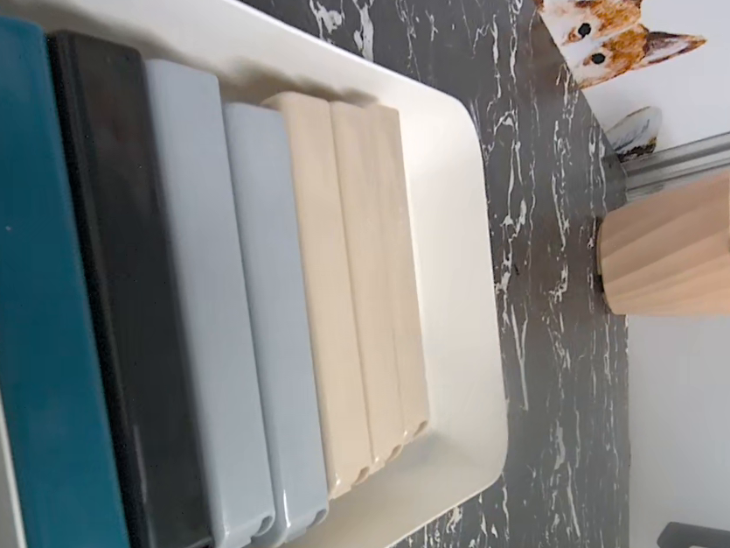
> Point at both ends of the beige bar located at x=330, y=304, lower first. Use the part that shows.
x=352, y=495 and x=305, y=90
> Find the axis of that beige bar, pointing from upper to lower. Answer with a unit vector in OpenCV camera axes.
[0.12, 0.99, -0.01]
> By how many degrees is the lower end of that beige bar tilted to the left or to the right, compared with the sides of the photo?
7° right
